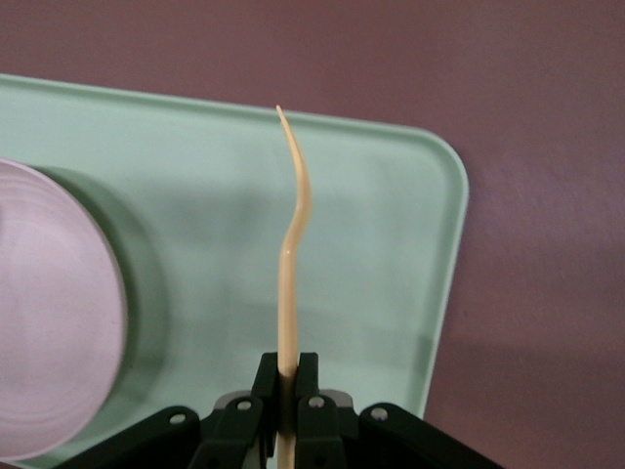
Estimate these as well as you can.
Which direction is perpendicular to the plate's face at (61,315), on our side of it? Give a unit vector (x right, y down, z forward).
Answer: x=-0.12, y=0.08, z=-0.99
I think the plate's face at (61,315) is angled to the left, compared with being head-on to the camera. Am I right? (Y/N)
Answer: Y
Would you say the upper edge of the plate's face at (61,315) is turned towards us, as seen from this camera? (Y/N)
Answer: Y
